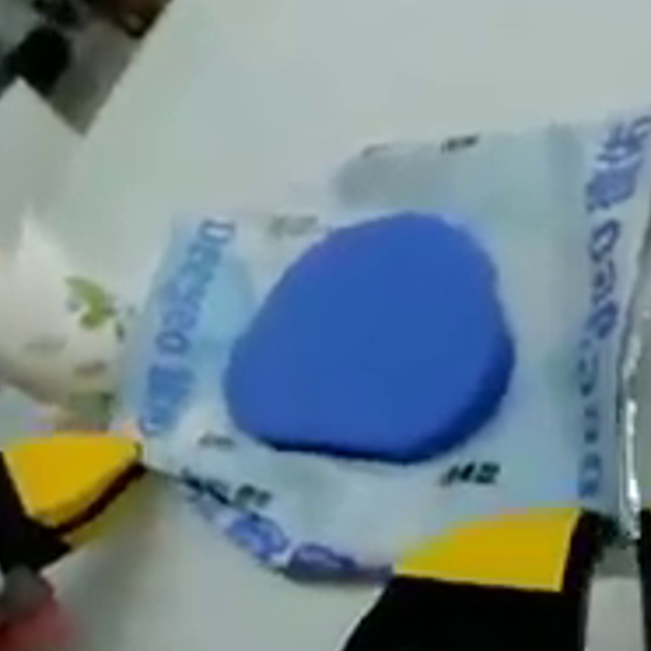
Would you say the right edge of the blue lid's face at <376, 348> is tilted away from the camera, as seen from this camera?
no

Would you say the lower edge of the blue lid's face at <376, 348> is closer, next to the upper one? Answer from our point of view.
yes

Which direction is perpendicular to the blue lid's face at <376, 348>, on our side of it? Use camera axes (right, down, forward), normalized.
(-0.71, -0.42, -0.57)

